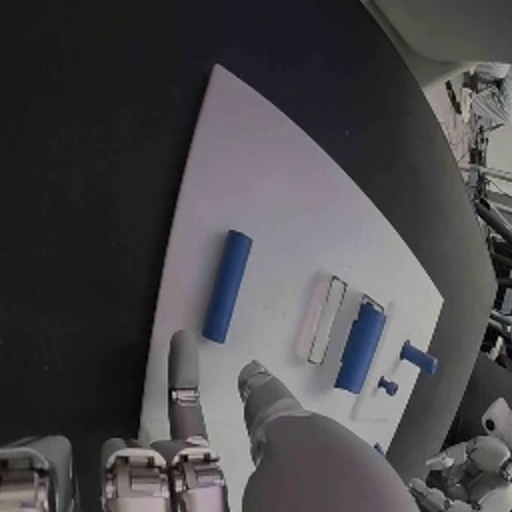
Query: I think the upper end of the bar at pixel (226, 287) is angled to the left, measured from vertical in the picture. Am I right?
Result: no
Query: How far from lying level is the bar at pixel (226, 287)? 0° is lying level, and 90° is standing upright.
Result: 0°
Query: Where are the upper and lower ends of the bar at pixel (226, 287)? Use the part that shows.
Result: (241, 232) and (212, 341)
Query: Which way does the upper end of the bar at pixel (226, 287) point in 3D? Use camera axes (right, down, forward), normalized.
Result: [0.32, -0.94, 0.10]
